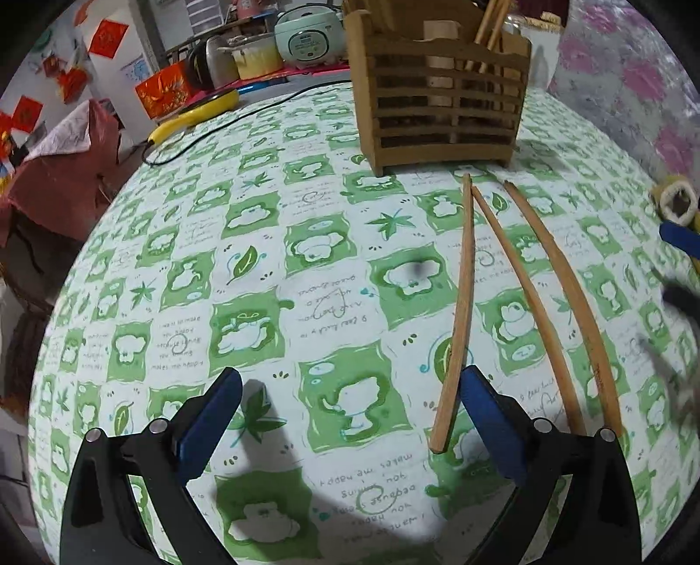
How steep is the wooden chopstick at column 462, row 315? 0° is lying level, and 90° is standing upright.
0°
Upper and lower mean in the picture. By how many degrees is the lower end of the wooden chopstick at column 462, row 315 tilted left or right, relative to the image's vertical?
left by 7°
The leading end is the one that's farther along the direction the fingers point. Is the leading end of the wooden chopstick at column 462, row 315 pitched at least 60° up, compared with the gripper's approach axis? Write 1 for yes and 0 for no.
0
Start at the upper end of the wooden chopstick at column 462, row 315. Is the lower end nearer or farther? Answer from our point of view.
nearer
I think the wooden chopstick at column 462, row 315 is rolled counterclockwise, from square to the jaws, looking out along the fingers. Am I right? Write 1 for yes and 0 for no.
0
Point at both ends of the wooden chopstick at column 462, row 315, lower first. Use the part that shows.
column 435, row 453 and column 468, row 173
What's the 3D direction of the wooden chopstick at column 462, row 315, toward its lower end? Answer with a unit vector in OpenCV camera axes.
(-0.31, 0.78, -0.54)
